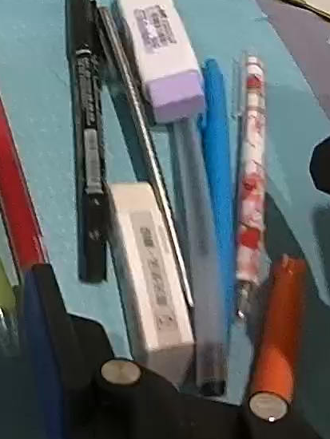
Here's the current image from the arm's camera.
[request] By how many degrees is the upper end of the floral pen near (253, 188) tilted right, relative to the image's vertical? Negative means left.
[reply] 2
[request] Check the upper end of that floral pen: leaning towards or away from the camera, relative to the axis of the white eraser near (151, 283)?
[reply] away from the camera
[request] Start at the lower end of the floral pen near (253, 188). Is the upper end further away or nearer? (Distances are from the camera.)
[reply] further away
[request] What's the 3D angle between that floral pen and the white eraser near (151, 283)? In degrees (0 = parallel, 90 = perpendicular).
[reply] 23 degrees
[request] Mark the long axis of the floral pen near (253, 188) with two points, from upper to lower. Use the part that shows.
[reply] (250, 56) and (242, 321)
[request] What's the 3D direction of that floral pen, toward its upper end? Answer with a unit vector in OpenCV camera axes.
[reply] x=0.14, y=-0.82, z=0.55
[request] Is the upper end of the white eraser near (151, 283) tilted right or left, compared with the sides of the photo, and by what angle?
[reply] left by 11 degrees
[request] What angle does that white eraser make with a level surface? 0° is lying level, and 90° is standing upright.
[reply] 0 degrees
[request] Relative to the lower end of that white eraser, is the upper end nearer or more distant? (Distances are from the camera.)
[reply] more distant
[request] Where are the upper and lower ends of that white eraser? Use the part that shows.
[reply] (130, 179) and (168, 387)
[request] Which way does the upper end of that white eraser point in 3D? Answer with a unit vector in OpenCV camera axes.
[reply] x=-0.23, y=-0.89, z=0.39
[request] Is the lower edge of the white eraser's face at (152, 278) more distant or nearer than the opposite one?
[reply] nearer
